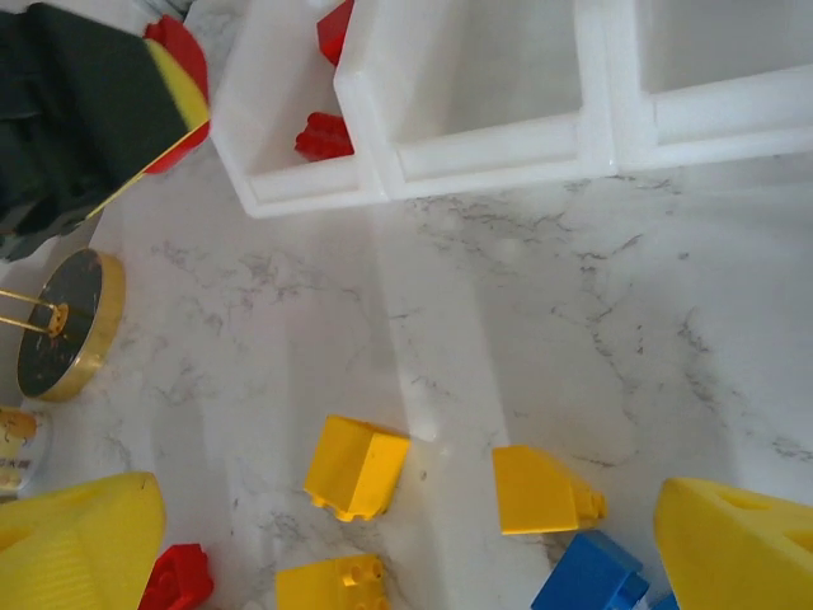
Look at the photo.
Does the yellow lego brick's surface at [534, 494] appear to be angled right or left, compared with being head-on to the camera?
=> Left.
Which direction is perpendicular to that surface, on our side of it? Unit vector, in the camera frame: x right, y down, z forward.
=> x=-0.52, y=-0.33, z=-0.78
